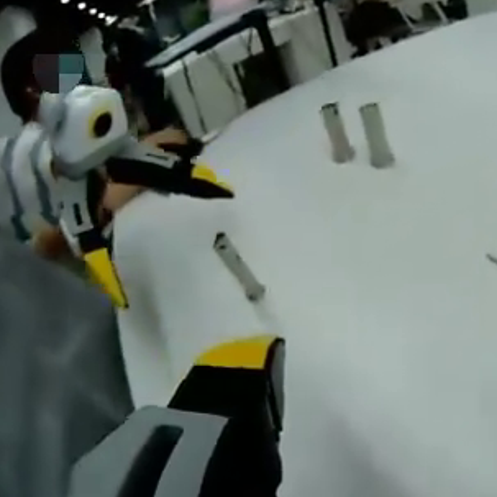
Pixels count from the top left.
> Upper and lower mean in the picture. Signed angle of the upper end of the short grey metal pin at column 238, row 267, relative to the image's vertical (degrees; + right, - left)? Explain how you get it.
Ends: upper column 216, row 235; lower column 261, row 298
Result: -36
